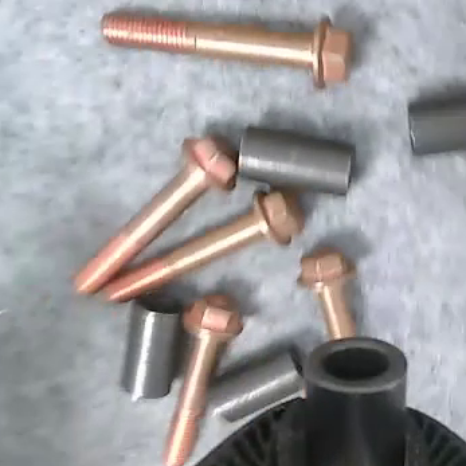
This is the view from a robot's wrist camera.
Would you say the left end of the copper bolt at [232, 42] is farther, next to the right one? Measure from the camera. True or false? True
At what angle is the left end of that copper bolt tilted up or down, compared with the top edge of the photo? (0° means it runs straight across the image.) 7 deg up
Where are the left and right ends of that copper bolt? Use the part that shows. [101, 27] and [350, 56]
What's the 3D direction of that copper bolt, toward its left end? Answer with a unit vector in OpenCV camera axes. x=-0.93, y=-0.12, z=0.35
